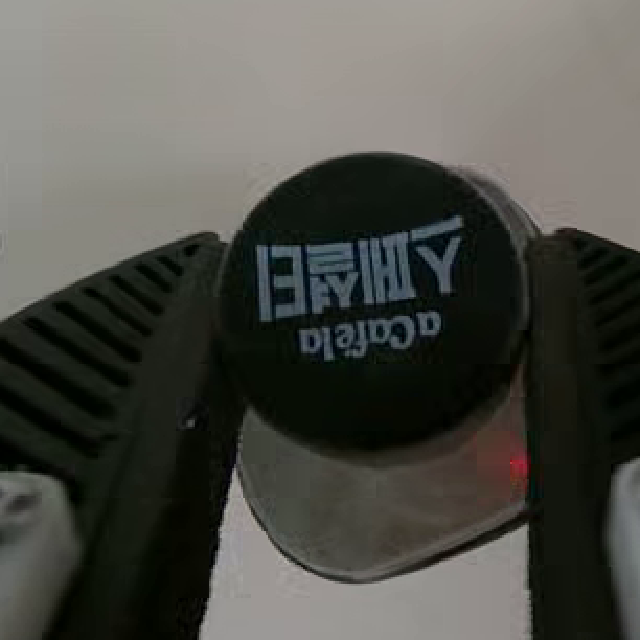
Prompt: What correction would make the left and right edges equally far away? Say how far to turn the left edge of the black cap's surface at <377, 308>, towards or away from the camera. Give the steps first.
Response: Normal (right, down, forward): (-0.18, -0.23, -0.96)
Result: turn it 7 degrees towards the camera

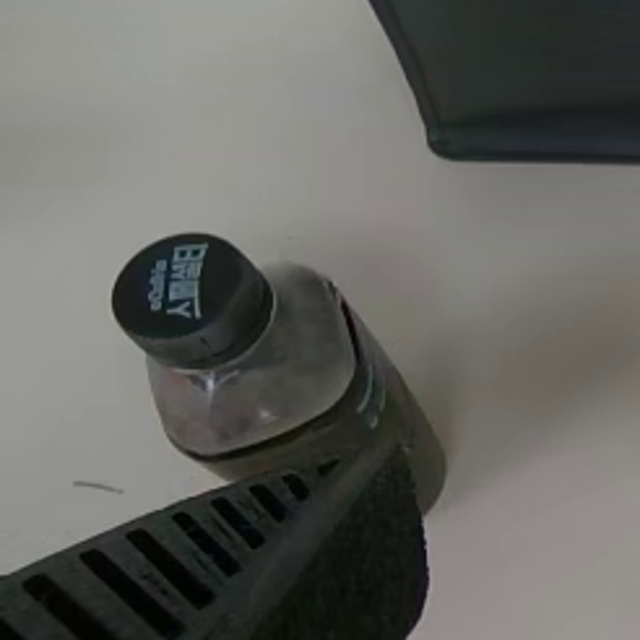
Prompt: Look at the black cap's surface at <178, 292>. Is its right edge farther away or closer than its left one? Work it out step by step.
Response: Normal (right, down, forward): (-0.34, -0.45, -0.83)
Result: closer

